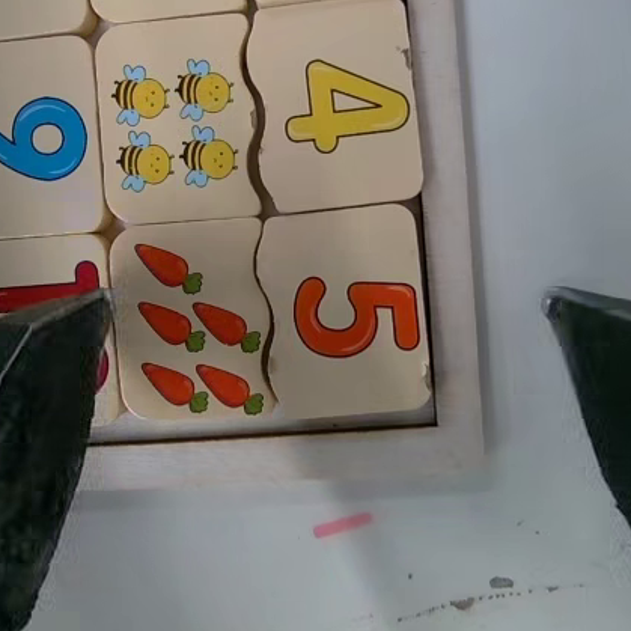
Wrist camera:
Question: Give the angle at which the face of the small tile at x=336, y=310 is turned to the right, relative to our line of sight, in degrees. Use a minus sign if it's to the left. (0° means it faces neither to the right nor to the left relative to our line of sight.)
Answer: 5

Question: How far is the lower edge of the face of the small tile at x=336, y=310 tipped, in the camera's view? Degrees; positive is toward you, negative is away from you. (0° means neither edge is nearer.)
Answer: -9

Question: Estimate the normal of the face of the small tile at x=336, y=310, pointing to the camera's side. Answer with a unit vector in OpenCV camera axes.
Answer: (0.05, 0.16, -0.99)

